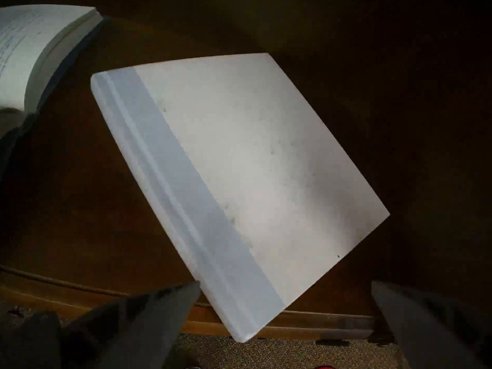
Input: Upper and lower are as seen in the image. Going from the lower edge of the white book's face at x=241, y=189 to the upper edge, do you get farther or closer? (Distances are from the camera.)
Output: Farther.
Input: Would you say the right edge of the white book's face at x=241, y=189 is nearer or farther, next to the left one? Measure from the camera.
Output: Farther.
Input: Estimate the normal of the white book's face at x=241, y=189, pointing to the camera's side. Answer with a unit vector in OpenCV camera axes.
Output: [0.31, -0.48, -0.82]
